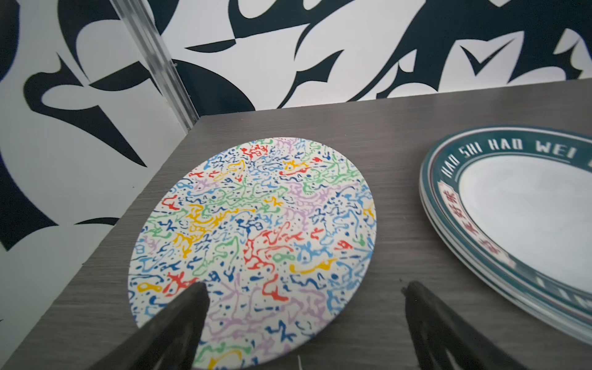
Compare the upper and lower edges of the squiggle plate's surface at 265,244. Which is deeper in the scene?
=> the upper edge
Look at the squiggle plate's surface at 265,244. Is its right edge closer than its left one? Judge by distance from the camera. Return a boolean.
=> true
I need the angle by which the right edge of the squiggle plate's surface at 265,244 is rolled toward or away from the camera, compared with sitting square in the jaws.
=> 7 degrees toward the camera
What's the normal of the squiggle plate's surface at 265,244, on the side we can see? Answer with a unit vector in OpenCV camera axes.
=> x=-0.15, y=-0.71, z=-0.69
